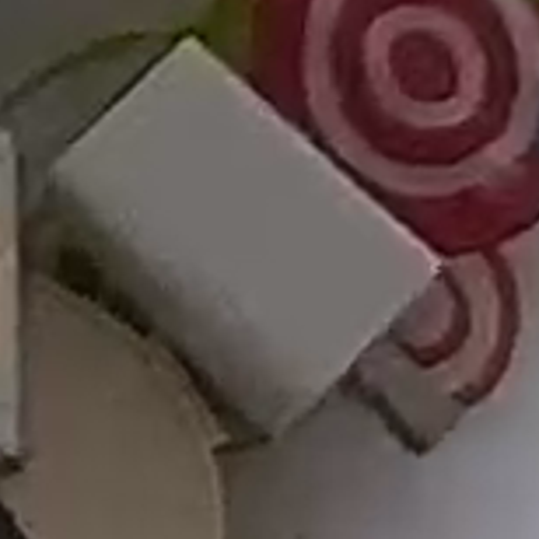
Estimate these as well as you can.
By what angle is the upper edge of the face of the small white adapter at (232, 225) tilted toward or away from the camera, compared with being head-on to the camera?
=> away from the camera by 12°
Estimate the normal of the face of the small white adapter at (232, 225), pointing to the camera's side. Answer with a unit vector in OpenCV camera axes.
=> [0.08, -0.19, -0.98]
